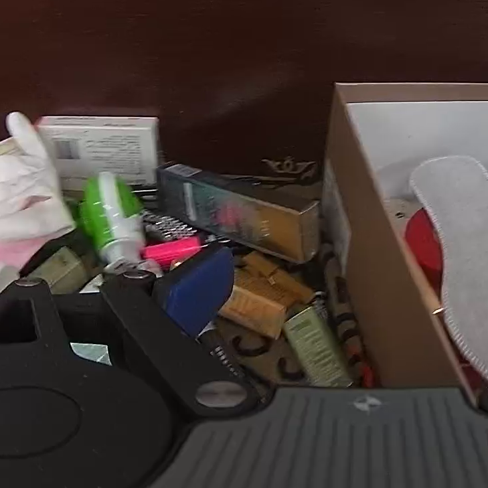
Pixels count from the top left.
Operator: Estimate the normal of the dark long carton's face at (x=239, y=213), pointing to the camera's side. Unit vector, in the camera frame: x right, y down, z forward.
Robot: [-0.64, 0.45, -0.62]
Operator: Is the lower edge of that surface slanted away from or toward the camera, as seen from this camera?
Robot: away from the camera
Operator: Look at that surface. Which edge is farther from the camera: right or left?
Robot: the left edge
